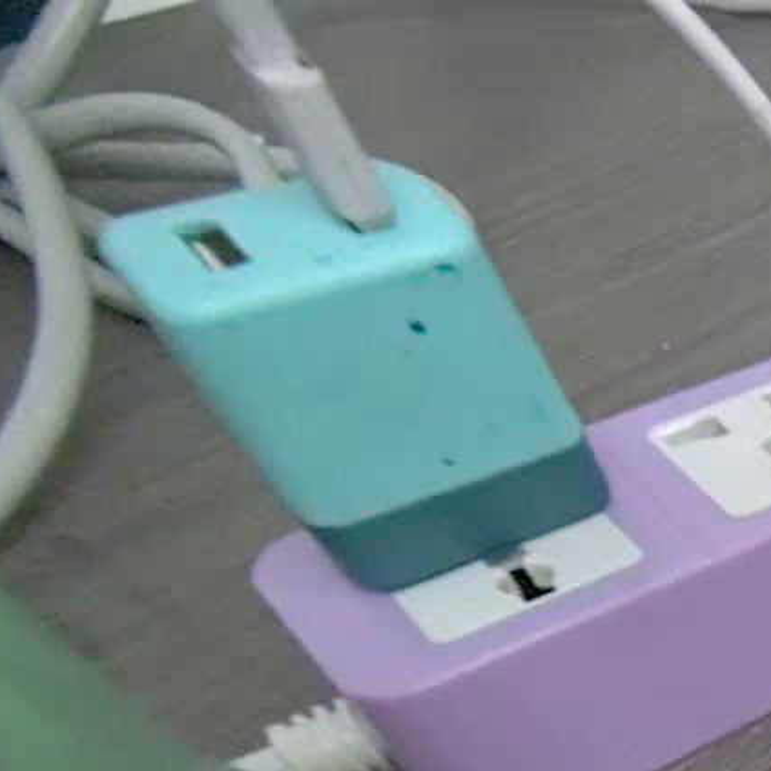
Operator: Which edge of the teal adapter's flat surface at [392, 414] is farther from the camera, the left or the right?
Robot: right
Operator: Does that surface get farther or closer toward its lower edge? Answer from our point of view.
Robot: farther
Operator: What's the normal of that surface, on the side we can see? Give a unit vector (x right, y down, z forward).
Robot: x=0.27, y=0.37, z=-0.89
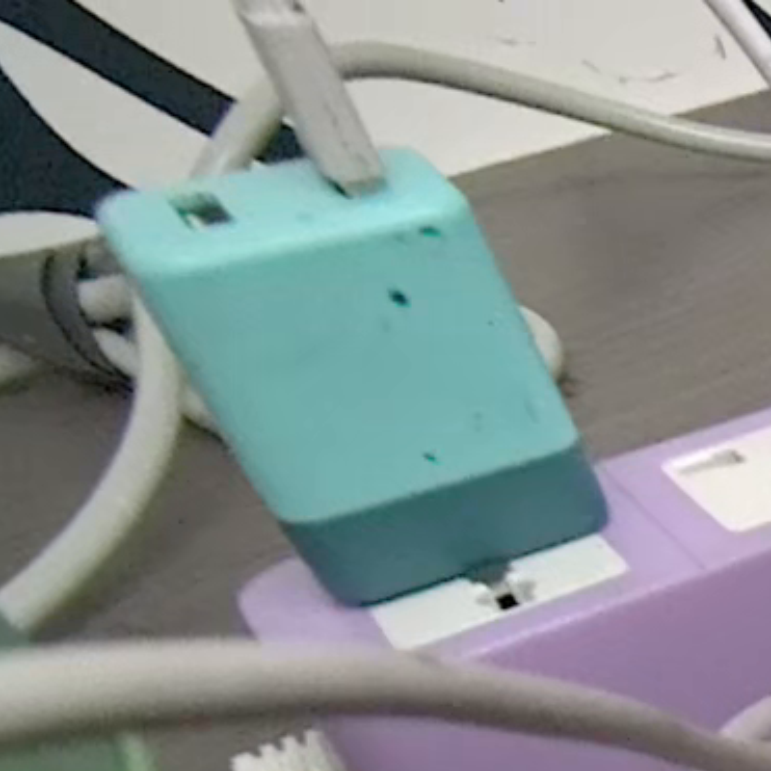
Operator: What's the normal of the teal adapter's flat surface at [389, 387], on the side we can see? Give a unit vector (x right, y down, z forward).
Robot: x=0.17, y=0.26, z=-0.95
